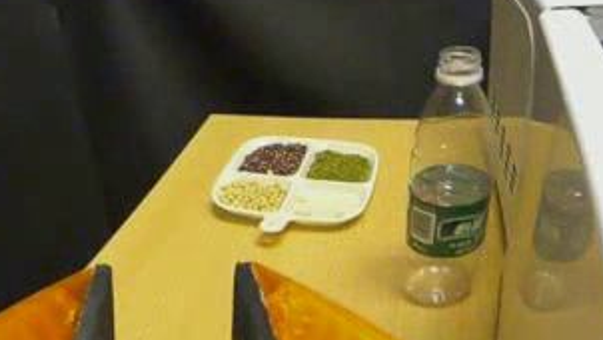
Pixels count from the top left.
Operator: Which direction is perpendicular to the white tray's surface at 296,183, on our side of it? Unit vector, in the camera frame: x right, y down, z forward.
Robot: (0.01, -0.82, -0.58)
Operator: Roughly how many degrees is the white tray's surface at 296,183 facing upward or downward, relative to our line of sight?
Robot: 53 degrees up
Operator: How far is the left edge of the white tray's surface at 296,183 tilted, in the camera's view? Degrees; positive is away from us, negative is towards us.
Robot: 0
